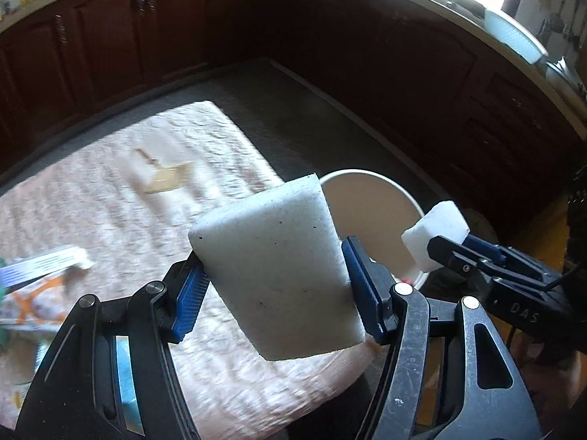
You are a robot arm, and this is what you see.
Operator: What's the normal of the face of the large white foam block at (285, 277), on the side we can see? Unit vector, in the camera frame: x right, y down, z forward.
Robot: [-0.07, 0.34, -0.94]
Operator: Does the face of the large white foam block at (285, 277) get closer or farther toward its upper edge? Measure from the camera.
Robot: closer
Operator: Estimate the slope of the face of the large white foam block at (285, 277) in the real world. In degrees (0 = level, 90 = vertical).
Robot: 51 deg
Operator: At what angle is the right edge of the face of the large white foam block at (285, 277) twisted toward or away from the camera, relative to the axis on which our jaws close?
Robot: 8 deg toward
